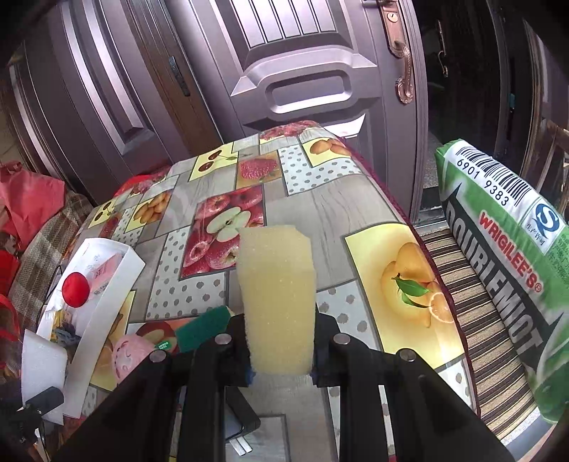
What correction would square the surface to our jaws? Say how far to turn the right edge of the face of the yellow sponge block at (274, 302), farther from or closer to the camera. Turn it farther from the camera by 3°.
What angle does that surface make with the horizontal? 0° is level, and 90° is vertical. 47°.
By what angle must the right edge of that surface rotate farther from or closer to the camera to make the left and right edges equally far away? Turn it farther from the camera by 4°.
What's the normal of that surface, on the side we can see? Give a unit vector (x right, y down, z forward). (-0.03, 0.02, -1.00)
